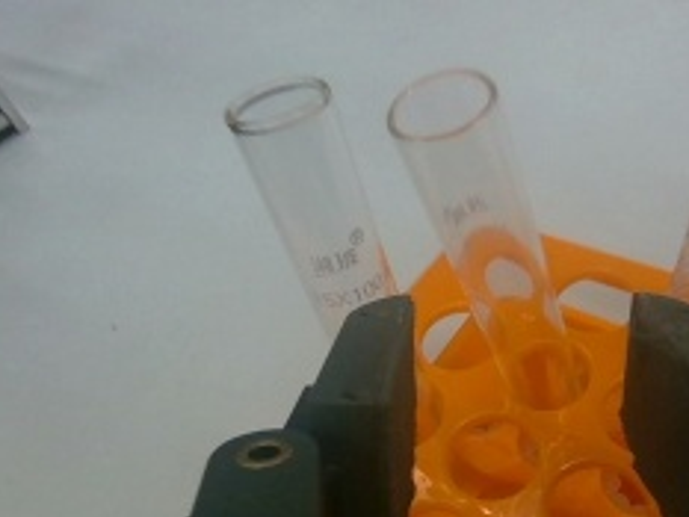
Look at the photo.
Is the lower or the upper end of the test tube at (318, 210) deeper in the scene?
the lower end
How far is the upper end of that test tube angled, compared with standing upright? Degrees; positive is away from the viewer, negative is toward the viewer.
11
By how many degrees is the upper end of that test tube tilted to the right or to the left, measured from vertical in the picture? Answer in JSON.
{"direction": "left", "degrees": 21}
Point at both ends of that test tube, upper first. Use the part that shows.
(270, 84) and (362, 324)
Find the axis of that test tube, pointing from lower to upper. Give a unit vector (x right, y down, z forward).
[-0.29, -0.82, -0.49]
